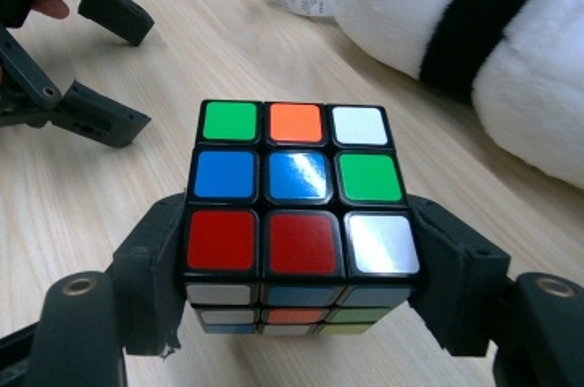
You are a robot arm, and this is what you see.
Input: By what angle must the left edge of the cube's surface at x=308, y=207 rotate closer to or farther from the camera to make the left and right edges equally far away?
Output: turn it farther from the camera by 9°
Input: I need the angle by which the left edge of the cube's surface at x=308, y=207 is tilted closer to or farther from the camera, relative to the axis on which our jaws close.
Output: closer by 1°
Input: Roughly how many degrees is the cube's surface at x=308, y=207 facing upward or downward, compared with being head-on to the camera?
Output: up by 29°
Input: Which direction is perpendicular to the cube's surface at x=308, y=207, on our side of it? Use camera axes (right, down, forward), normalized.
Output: x=0.09, y=-0.52, z=-0.85
